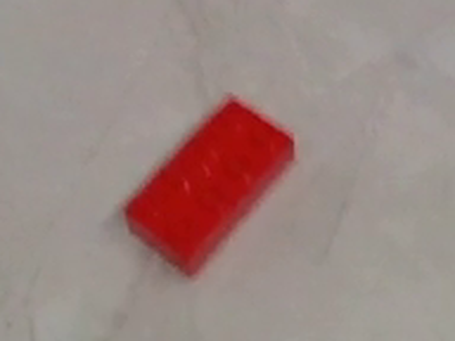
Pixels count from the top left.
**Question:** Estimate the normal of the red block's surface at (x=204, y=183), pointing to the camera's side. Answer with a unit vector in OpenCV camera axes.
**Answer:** [-0.02, -0.47, -0.88]

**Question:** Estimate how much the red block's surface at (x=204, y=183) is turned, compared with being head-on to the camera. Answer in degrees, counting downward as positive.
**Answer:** -27

